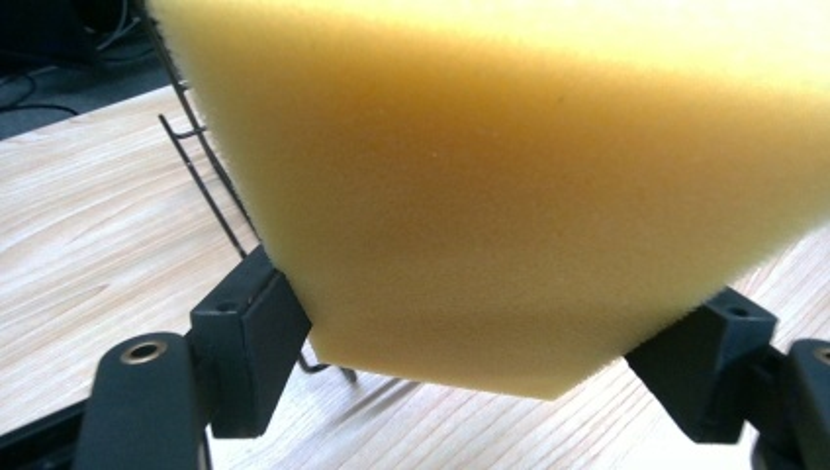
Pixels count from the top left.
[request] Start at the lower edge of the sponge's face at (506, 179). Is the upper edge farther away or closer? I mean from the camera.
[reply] closer
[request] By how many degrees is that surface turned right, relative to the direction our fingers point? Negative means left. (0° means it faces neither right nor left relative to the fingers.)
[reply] -12
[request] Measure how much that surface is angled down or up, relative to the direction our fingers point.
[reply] down by 38 deg
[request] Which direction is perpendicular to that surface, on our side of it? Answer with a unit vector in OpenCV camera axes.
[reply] x=-0.16, y=0.81, z=-0.56
